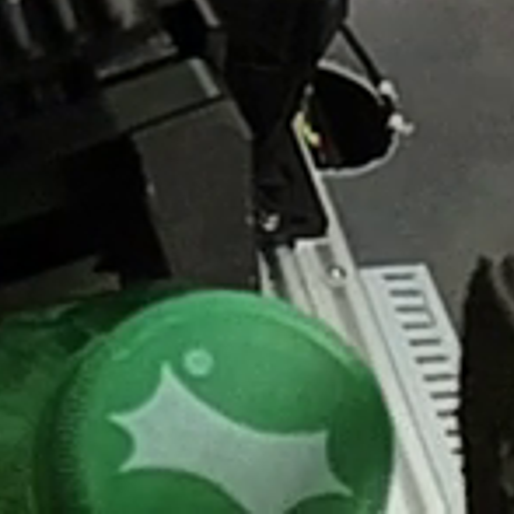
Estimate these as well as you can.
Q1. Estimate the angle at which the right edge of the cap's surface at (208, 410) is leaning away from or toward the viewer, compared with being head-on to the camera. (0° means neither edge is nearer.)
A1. away from the viewer by 16°

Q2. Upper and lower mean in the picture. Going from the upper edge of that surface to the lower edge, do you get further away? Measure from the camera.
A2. no

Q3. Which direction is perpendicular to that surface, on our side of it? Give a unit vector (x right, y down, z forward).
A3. x=0.30, y=-0.37, z=-0.88

